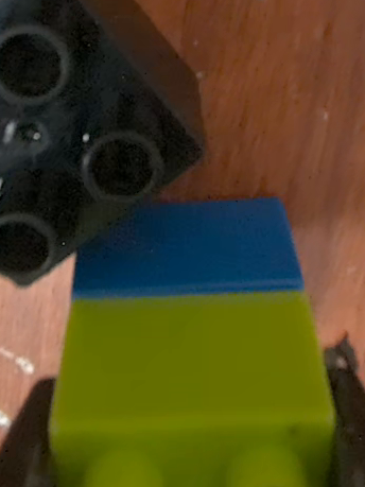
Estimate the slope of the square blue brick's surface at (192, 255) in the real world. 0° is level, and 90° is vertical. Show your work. Normal (right, down, forward): x=-0.02, y=-0.74, z=-0.68
Up: x=0.03, y=0.61, z=-0.79
Result: 85 degrees
